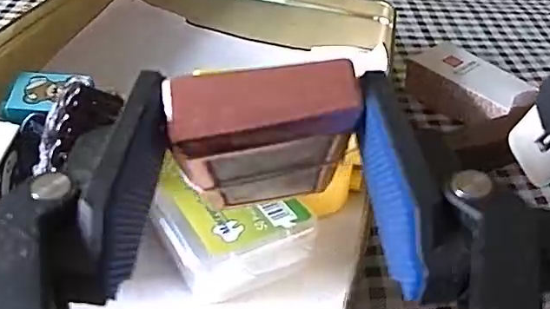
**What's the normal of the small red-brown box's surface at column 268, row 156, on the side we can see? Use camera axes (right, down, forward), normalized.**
(0.18, 0.88, -0.45)

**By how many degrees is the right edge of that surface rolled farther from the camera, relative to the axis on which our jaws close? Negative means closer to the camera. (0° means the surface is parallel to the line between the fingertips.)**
9

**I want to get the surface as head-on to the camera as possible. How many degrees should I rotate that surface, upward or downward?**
turn it 63° upward

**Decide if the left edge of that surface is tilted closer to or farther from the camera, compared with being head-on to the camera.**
closer to the camera

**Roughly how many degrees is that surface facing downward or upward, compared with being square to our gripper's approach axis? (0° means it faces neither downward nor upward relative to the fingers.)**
25° downward

